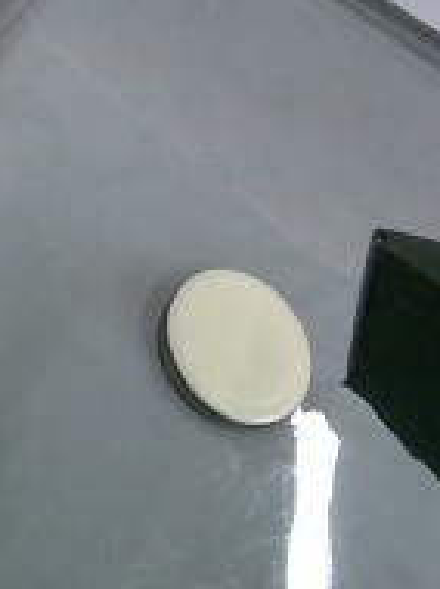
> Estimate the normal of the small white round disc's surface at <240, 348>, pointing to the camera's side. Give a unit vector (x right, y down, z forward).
[0.53, -0.35, -0.77]
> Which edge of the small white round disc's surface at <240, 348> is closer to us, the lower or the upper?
lower
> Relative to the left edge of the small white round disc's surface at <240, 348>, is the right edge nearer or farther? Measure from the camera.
farther
